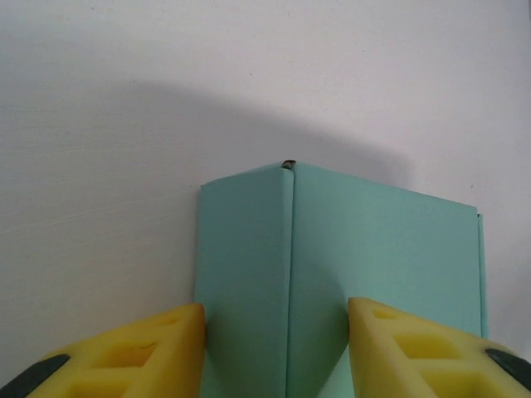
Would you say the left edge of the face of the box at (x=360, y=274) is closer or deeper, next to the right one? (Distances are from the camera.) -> closer
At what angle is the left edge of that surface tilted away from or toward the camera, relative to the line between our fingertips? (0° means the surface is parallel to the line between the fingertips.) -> toward by 36°
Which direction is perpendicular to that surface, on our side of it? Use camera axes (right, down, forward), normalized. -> (0.58, -0.11, -0.81)
